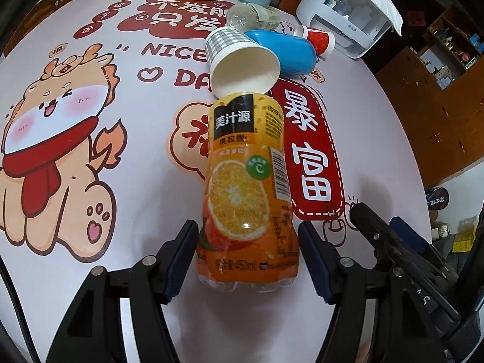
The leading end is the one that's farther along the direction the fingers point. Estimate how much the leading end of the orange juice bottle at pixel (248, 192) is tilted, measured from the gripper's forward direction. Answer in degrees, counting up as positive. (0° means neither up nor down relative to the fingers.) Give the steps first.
Ends: upper (246, 92); lower (249, 292)
Axis, lower to upper (right, down, forward): [0.00, -0.92, 0.39]
Fingers: [0.01, -0.29, 0.96]
Result: 50
